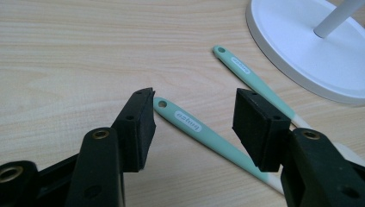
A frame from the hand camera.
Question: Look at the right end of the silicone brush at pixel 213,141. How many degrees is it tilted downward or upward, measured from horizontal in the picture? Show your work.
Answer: Ends: right 284,190; left 153,100
Result: Downward by 35 degrees.

